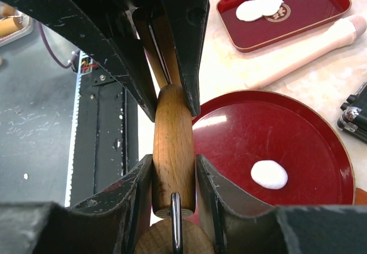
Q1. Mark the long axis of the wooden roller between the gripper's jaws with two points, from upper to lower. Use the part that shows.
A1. (173, 84) and (174, 218)

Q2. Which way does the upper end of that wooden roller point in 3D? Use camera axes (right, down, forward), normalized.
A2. [-0.03, -0.79, 0.61]

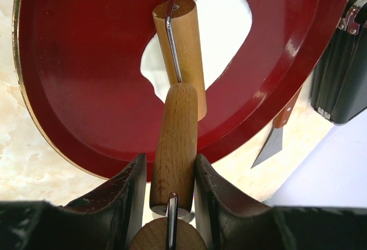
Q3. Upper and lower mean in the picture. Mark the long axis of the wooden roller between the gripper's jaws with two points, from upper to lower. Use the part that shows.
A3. (185, 82) and (169, 216)

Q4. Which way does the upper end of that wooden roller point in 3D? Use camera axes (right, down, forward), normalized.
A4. [0.09, -0.79, 0.61]

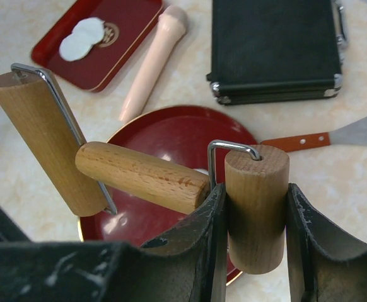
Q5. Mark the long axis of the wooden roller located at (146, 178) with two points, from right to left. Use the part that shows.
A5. (205, 199) and (77, 153)

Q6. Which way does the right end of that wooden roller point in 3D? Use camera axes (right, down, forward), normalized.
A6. [0.79, 0.25, -0.55]

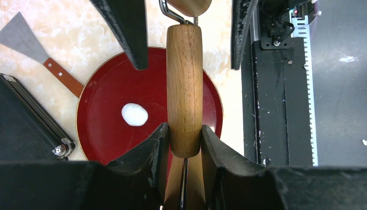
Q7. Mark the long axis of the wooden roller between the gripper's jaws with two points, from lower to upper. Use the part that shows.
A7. (184, 157) and (184, 24)

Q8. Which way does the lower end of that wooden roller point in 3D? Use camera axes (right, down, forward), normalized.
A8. [0.00, 0.98, 0.21]

